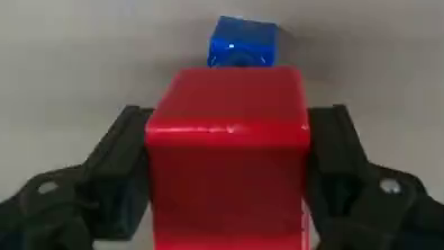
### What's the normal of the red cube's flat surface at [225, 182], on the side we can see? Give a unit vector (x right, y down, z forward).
[-0.08, 0.48, -0.87]

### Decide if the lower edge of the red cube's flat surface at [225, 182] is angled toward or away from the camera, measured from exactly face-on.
away

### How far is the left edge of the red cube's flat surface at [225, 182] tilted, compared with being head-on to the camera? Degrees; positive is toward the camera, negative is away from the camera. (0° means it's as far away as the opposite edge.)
-5

